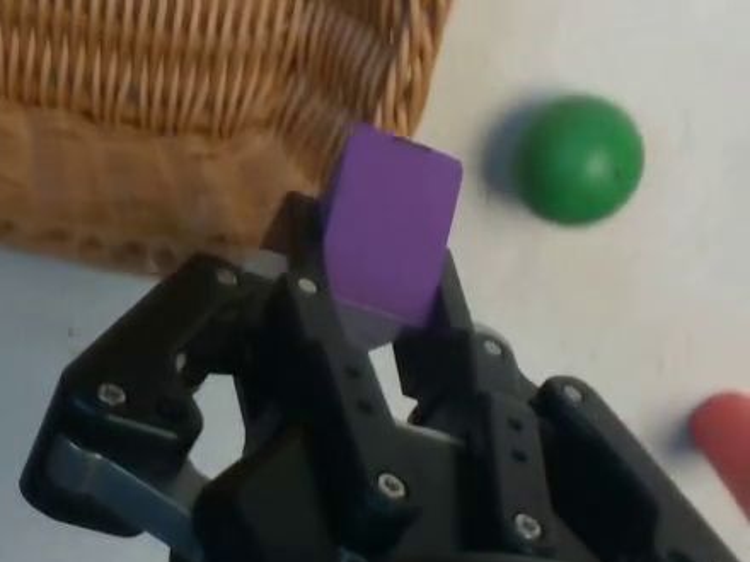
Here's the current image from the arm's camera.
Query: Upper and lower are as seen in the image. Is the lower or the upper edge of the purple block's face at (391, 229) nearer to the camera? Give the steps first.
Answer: Normal (right, down, forward): (0.29, -0.29, -0.91)
Result: Lower
